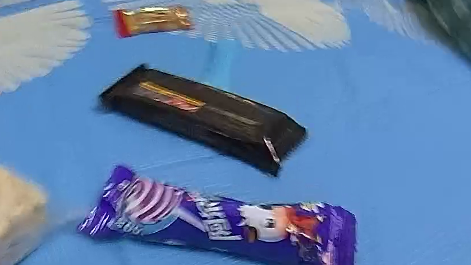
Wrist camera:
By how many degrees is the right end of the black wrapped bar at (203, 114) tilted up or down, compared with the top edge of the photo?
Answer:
down by 21 deg
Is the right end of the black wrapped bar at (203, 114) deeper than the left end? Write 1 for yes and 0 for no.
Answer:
0
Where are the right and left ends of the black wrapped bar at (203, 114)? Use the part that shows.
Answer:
(299, 155) and (103, 80)
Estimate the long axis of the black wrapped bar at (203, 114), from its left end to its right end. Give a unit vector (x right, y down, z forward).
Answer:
(0.90, 0.36, -0.25)
